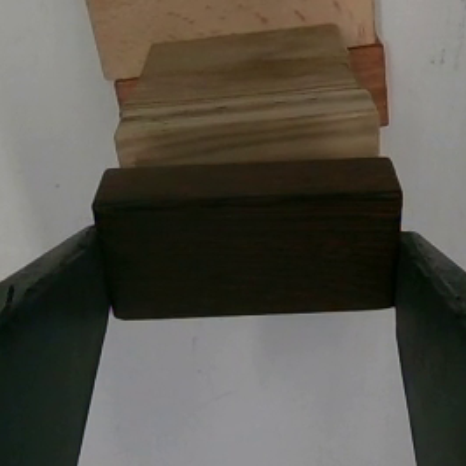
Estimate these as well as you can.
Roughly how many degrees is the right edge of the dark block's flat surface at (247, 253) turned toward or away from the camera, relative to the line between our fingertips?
1 degree away
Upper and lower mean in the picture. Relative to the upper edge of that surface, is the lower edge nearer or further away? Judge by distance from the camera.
further away
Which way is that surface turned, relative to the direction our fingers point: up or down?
up
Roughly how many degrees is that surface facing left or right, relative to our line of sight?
2 degrees left
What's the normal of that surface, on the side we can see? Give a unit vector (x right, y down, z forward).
[-0.05, 0.56, -0.83]
